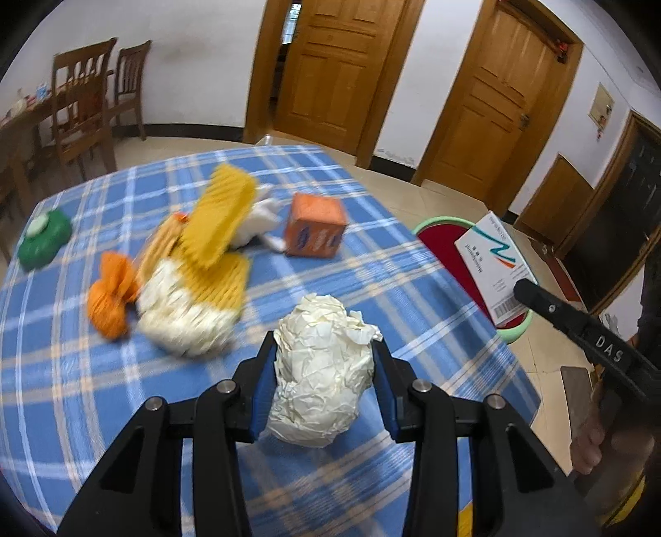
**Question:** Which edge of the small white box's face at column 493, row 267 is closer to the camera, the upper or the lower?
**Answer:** The lower edge

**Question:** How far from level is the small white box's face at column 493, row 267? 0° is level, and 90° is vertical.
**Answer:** 72°

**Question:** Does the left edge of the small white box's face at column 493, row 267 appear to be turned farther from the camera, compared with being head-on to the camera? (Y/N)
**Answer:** Y

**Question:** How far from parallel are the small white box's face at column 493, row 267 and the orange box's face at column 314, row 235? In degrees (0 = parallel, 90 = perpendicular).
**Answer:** 85°

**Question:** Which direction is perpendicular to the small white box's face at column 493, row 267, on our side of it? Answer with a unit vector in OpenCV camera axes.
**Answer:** (-0.83, -0.17, -0.53)

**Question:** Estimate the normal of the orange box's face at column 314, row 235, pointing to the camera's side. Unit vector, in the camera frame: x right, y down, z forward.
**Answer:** (0.17, 0.72, -0.67)

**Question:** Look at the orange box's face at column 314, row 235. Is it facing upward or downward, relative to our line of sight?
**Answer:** Downward

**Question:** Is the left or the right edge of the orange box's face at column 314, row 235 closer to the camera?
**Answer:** The left edge

